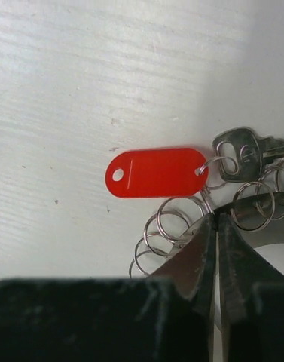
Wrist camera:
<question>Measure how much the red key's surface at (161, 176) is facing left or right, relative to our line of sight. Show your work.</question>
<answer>Normal (right, down, forward): [-0.38, 0.34, -0.86]
Result: left by 21 degrees</answer>
